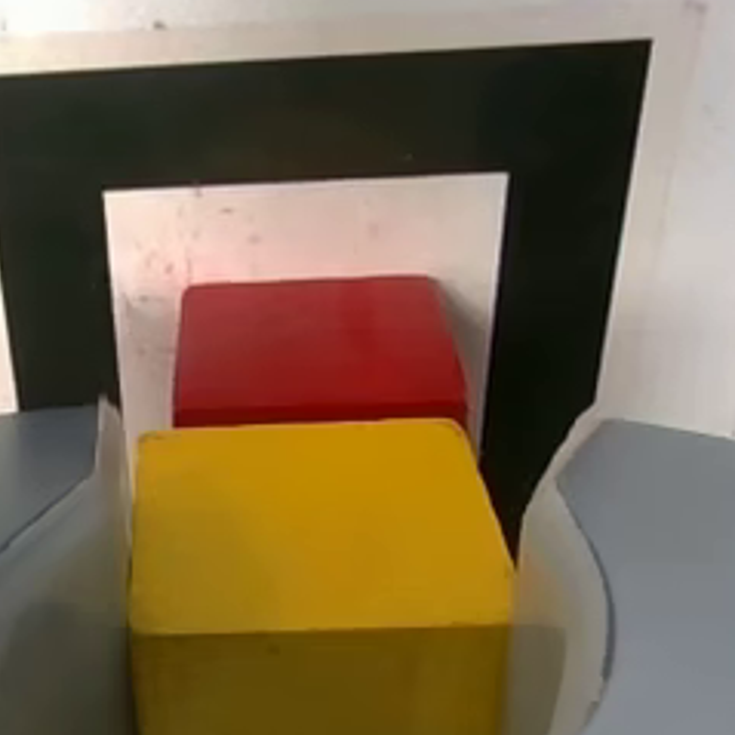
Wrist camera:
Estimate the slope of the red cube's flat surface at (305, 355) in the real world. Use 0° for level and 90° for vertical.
87°
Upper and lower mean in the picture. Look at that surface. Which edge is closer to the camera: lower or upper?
lower
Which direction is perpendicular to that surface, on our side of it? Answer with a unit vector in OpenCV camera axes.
[0.02, -0.87, -0.50]
